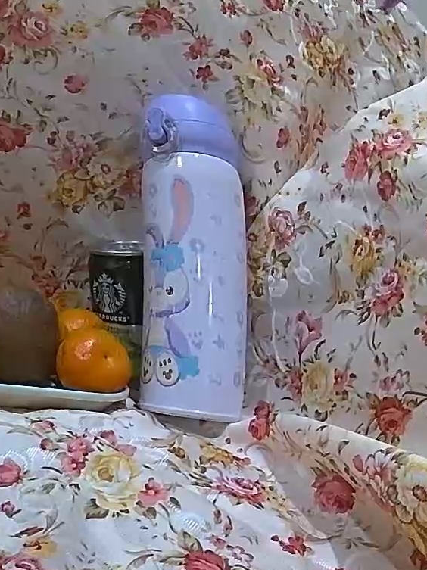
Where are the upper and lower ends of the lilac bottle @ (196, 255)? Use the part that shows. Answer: (185, 94) and (188, 417)
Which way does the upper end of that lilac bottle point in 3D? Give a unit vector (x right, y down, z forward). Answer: (0.06, -0.98, 0.18)
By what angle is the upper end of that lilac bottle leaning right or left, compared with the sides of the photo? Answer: 0 degrees
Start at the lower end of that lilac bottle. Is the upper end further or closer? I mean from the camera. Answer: Further
